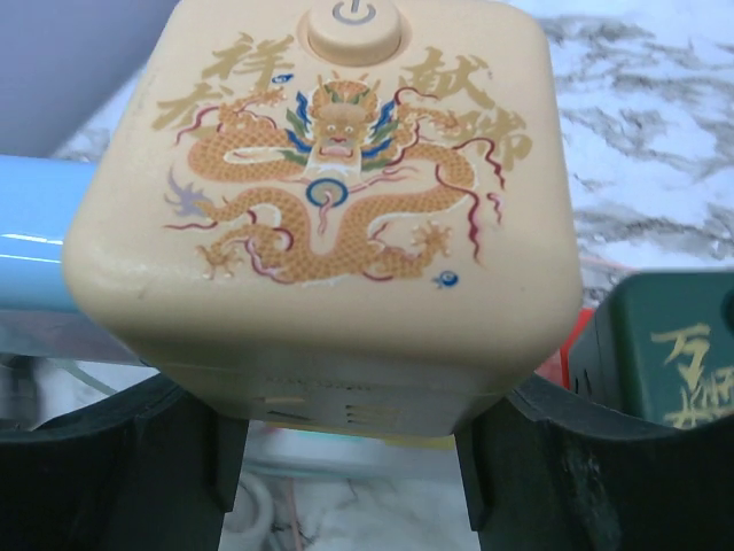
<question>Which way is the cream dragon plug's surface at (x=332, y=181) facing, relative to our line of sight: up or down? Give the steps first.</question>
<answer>Normal (right, down, forward): x=-0.01, y=-0.41, z=-0.91
Result: up</answer>
